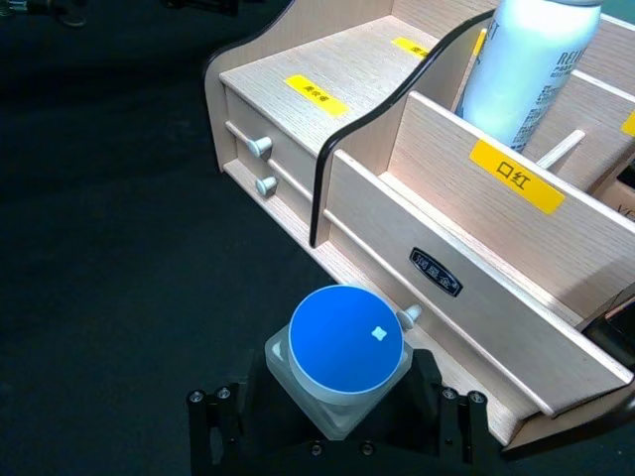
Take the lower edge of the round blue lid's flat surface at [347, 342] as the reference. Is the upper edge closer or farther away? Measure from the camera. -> Farther away
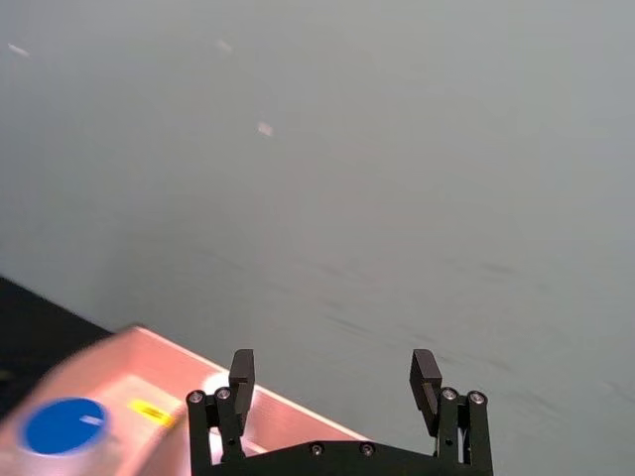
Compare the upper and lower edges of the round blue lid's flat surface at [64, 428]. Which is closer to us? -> The lower edge
